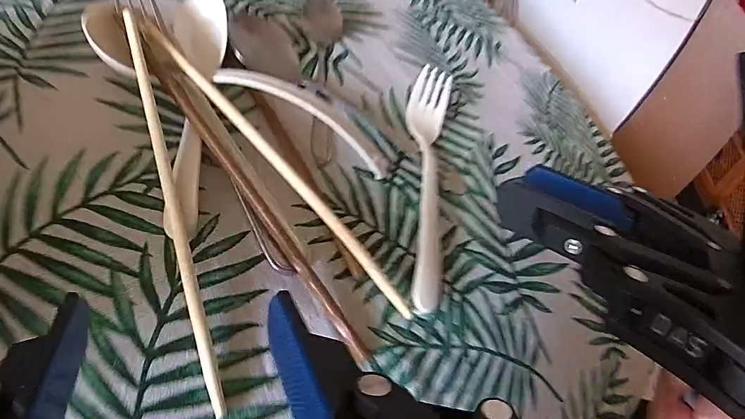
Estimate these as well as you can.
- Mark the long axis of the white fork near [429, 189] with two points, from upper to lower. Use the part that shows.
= [421, 64] and [424, 313]
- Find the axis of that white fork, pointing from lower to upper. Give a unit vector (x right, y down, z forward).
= x=0.09, y=-0.78, z=0.62
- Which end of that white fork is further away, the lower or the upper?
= the upper end
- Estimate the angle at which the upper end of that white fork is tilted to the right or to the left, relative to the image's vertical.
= 1 deg to the left
